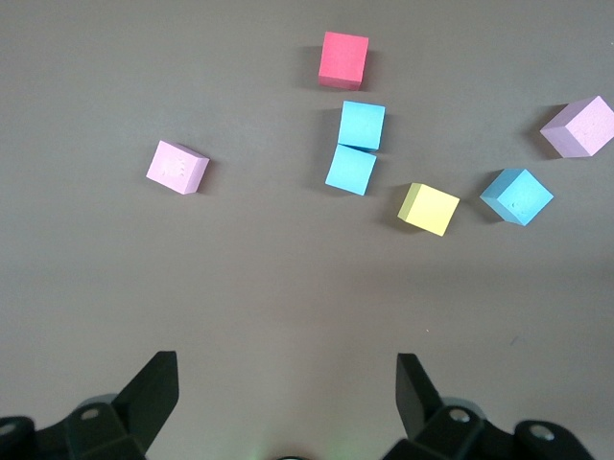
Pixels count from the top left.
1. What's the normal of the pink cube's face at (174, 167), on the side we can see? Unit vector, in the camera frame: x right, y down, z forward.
(-0.04, 0.15, -0.99)
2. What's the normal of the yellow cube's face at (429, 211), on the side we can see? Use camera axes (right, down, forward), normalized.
(-0.04, 0.14, -0.99)
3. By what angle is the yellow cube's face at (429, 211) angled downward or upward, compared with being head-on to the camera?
6° downward
